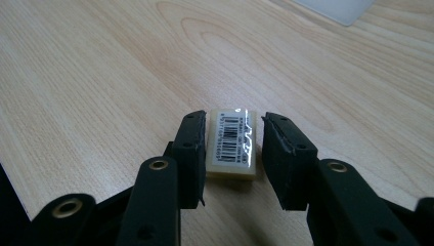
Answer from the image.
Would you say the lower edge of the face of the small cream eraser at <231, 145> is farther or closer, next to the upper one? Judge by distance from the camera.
closer
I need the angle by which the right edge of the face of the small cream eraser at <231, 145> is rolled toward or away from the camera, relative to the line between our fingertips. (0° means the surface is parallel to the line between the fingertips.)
3 degrees toward the camera
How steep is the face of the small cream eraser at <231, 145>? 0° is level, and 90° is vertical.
1 degree
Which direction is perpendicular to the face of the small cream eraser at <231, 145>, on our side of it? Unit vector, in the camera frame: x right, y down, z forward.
(-0.05, -0.45, -0.89)
